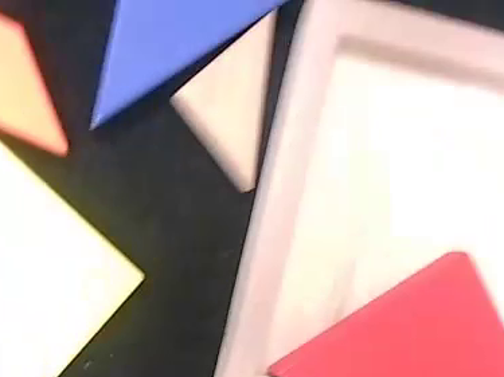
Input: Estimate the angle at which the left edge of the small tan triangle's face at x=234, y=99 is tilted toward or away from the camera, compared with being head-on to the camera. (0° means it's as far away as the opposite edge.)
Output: 20° toward
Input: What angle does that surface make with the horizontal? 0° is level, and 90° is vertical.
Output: 2°
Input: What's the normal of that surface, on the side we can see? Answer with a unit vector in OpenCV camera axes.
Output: [0.36, -0.05, -0.93]
